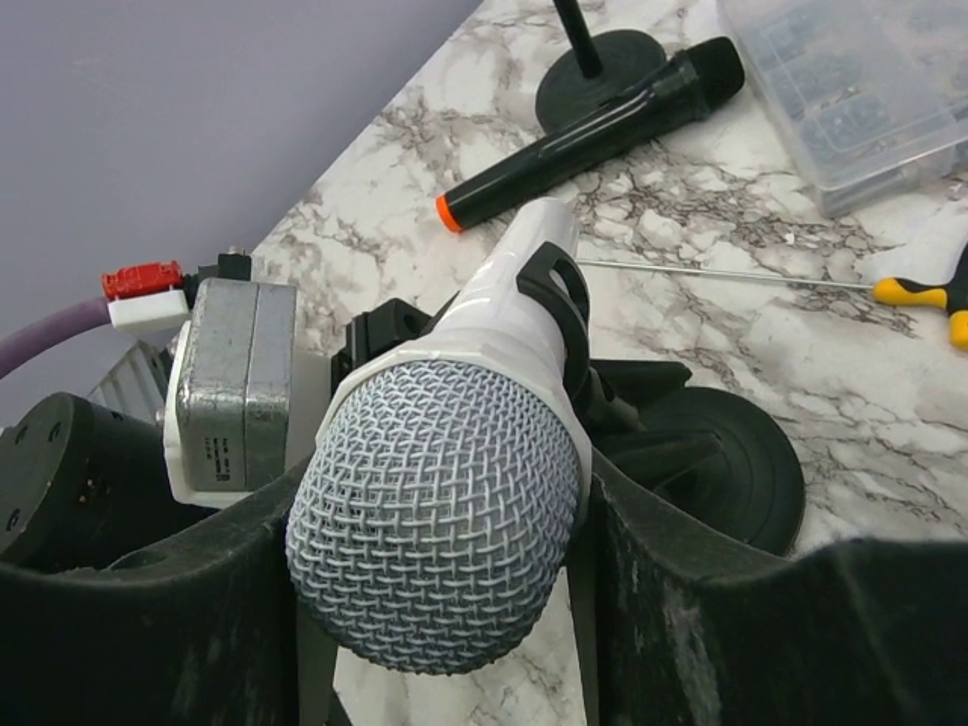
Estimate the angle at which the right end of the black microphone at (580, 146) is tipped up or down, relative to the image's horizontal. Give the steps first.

Ends: right (740, 62); left (442, 220)
Result: up by 28 deg

